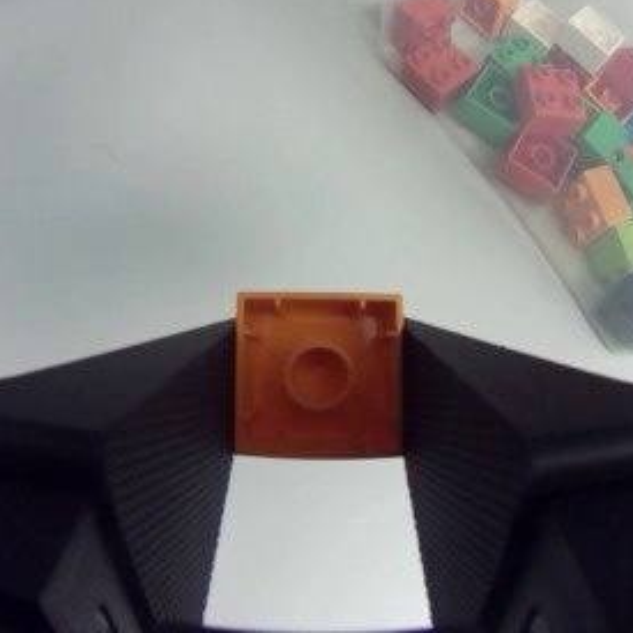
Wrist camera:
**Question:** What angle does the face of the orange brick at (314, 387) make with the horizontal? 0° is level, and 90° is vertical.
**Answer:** 13 degrees

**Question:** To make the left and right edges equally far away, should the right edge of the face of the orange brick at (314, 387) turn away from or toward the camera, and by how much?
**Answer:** turn it 5 degrees away from the camera

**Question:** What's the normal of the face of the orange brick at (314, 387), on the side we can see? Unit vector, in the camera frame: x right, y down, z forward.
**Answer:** (-0.09, -0.04, -1.00)

